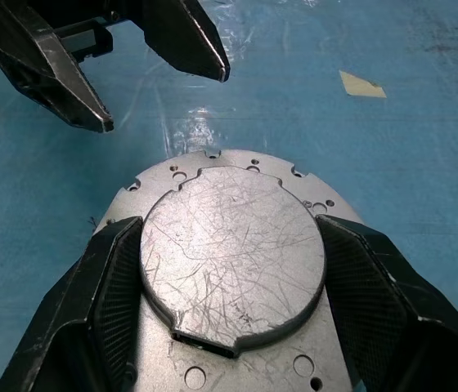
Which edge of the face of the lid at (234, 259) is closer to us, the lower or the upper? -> Lower.
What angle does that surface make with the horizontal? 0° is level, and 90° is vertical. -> 2 degrees.
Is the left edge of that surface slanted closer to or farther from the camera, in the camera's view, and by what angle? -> Closer by 6 degrees.
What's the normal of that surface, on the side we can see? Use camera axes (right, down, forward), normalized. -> x=0.07, y=-0.63, z=-0.77
